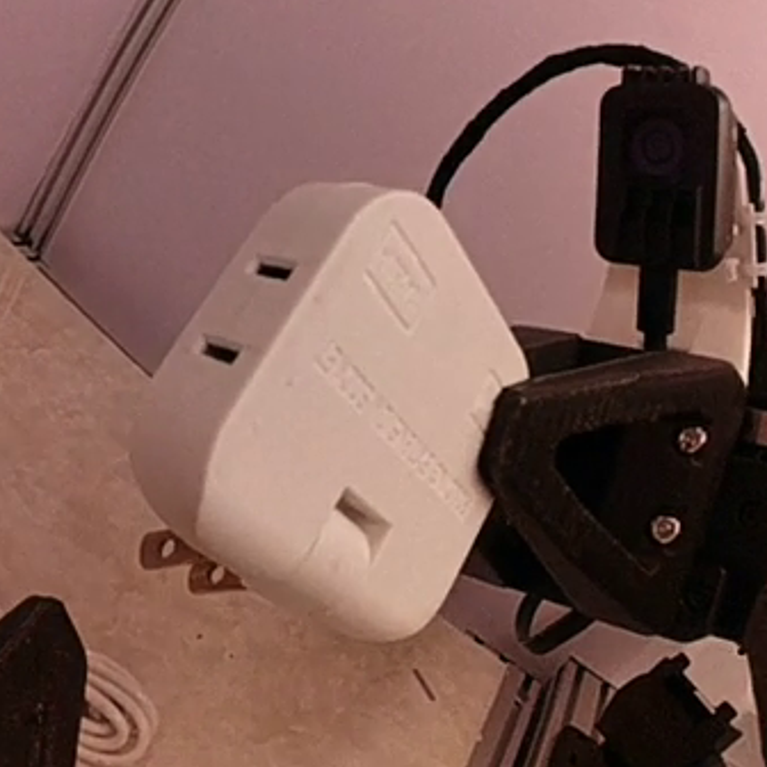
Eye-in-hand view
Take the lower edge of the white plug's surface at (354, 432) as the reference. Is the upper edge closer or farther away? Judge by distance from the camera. Closer.
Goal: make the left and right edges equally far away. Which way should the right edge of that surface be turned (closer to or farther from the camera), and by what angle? Turn it 50° closer to the camera.
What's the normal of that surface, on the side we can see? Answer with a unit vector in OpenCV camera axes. (0.76, 0.23, -0.61)
